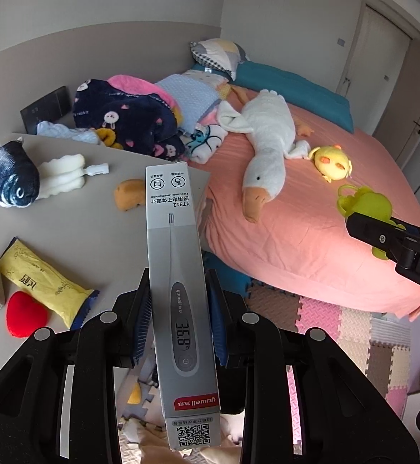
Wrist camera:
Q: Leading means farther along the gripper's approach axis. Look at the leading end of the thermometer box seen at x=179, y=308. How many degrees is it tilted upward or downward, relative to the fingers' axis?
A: upward by 49°
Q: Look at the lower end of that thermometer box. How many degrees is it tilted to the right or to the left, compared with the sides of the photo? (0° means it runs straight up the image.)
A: to the right by 5°
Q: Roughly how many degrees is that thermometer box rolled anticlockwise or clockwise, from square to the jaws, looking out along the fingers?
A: anticlockwise by 7°
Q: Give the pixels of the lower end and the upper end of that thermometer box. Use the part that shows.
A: x=194, y=448 and x=167, y=163
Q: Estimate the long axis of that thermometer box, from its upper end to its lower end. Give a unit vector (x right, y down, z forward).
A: x=0.15, y=0.91, z=-0.40
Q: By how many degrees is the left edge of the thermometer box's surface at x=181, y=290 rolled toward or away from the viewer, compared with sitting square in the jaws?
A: away from the viewer by 1°
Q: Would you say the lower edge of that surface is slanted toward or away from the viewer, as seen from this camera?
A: toward the viewer
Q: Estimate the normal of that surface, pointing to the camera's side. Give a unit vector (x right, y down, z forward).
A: x=0.11, y=-0.41, z=-0.91
